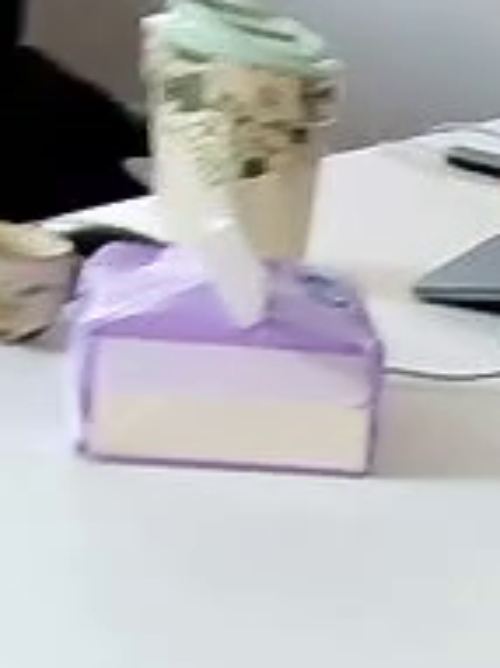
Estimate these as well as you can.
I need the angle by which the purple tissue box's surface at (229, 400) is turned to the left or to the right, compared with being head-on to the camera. 1 degree to the left
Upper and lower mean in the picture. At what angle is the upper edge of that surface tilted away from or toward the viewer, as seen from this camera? 15 degrees toward the viewer
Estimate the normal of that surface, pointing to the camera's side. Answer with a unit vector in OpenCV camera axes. (-0.01, 0.22, -0.98)
